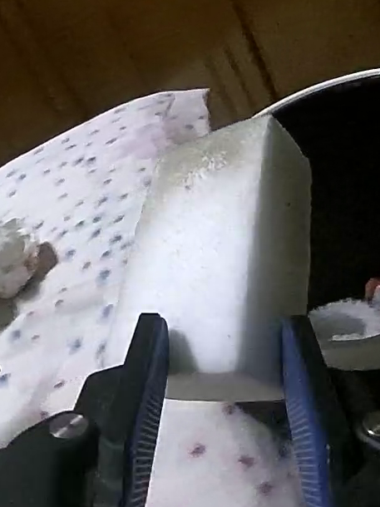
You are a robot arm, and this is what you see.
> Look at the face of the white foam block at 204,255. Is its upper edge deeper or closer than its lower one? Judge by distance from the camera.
Deeper.
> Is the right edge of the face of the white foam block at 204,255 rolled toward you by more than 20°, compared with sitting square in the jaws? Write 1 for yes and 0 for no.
1
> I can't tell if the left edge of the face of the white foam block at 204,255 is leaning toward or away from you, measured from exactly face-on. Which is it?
Away.
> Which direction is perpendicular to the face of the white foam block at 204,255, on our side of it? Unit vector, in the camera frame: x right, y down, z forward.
(-0.55, -0.48, -0.68)
